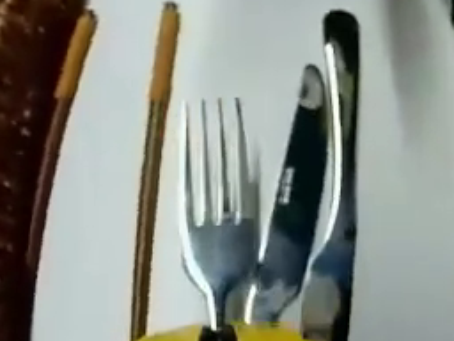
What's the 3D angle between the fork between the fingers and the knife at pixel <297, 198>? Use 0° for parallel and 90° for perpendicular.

22 degrees

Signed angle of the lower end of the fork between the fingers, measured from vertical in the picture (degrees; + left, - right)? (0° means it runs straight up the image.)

-3

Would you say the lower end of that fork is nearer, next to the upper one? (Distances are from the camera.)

Yes

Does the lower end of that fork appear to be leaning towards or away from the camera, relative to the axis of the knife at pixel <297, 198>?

Towards

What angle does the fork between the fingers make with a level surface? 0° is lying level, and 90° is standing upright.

13 degrees

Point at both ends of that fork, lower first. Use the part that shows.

<225, 328> and <212, 100>

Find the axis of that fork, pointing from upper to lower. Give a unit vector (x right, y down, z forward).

(0.07, 0.85, -0.53)

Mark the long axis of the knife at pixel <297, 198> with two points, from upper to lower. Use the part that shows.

<317, 67> and <267, 327>

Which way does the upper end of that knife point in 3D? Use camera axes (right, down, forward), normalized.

(0.23, -0.92, 0.30)

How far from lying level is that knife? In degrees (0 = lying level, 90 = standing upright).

1 degree

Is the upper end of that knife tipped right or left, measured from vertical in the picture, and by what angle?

11 degrees right

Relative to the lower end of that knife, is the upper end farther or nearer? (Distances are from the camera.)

Farther

